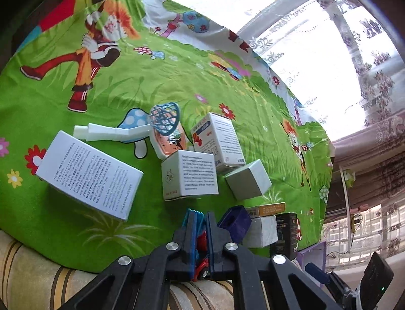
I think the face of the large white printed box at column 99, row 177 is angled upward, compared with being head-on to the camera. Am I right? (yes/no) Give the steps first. Normal (right, down, forward): [0.55, -0.38, -0.74]
Result: Yes.
